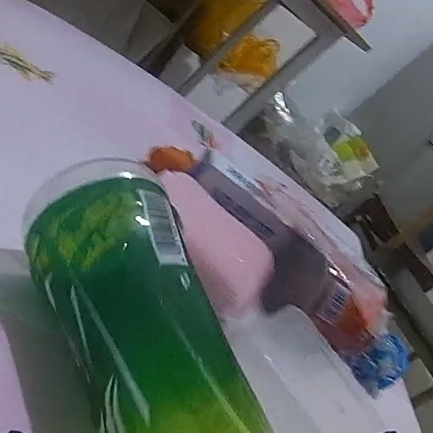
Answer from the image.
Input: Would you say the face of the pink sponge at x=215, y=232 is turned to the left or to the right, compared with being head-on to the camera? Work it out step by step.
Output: Normal (right, down, forward): x=0.62, y=-0.65, z=-0.44
Result: to the right
